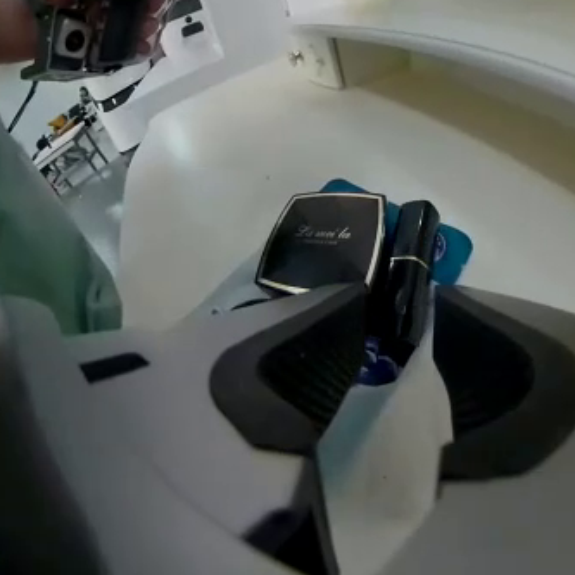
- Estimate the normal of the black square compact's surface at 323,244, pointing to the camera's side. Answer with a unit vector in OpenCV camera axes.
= x=-0.42, y=-0.40, z=-0.82
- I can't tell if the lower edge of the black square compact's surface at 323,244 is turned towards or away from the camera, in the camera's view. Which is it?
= Towards.
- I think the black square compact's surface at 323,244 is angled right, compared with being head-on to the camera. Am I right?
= No.
